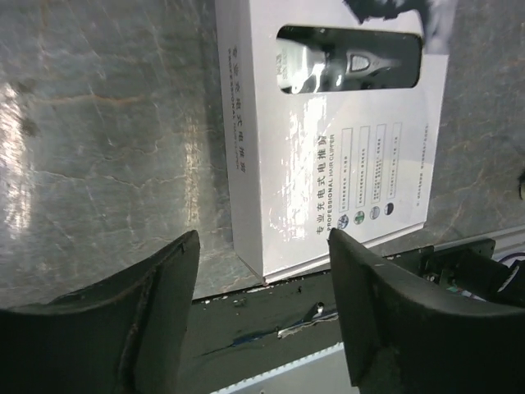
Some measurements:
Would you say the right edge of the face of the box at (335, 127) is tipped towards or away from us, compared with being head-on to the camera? away
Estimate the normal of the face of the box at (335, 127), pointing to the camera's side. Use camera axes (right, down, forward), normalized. x=0.47, y=0.26, z=-0.84
